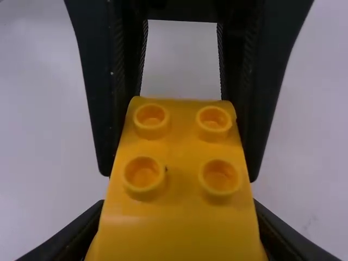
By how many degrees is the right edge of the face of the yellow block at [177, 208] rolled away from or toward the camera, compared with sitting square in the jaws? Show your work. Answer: Normal (right, down, forward): [0.03, -0.57, -0.82]
Line between the fingertips: [1.00, -0.01, -0.01]
Result: 2 deg away
